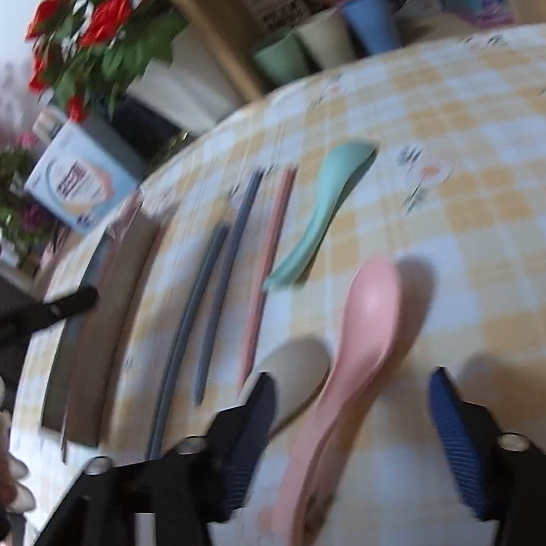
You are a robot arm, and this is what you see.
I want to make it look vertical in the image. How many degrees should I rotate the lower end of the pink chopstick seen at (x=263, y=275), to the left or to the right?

Turn it to the right by 13 degrees.

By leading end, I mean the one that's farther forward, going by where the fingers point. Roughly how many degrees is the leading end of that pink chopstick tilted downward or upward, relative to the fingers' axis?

Upward by 46 degrees.

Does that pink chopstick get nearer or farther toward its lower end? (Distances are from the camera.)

Nearer.

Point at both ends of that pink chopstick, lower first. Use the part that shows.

(x=241, y=387) and (x=291, y=165)

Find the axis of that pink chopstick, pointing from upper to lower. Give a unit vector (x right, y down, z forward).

[-0.17, 0.84, -0.52]

